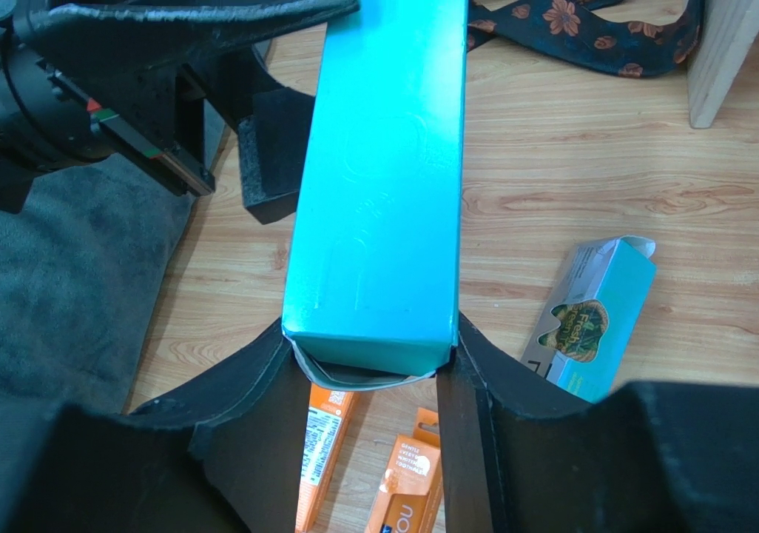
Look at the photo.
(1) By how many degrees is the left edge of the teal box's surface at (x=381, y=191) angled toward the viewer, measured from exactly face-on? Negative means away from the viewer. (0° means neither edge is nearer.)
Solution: -7
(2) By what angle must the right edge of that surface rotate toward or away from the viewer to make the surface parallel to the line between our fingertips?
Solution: turn it 7 degrees away from the viewer
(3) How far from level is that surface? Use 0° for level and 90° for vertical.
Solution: 14 degrees
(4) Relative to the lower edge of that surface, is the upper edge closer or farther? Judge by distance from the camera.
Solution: farther
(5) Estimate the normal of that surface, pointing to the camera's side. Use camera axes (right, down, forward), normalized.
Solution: x=-0.12, y=-0.30, z=-0.95
